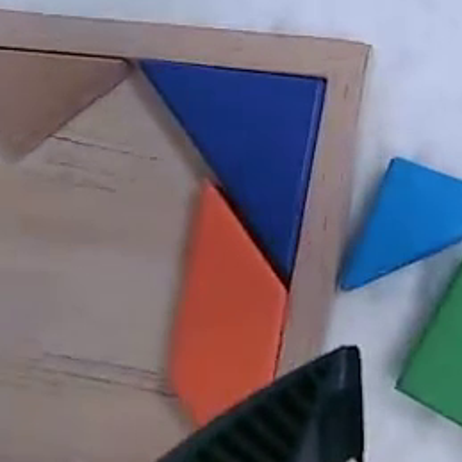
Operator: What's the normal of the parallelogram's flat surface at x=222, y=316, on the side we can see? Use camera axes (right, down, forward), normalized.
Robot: x=-0.27, y=-0.12, z=-0.96
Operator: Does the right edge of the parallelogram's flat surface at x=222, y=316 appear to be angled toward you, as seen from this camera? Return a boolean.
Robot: true
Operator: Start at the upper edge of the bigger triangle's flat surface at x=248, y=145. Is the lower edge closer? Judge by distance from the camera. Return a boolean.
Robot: true
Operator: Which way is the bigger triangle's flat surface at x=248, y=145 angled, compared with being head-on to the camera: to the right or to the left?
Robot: left
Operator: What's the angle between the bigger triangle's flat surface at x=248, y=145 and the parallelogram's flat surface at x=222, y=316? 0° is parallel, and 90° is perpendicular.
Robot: 1°
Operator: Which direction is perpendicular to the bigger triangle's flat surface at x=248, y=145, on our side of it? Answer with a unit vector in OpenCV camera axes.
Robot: x=-0.28, y=-0.13, z=-0.95
